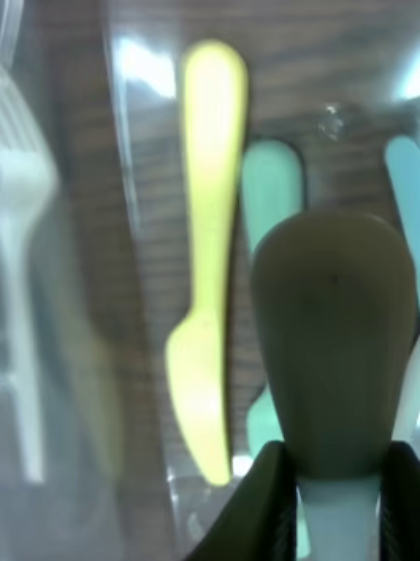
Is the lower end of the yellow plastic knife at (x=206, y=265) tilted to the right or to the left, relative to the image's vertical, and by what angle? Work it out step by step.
Ends: lower (x=194, y=485); upper (x=221, y=42)
Result: left by 3 degrees
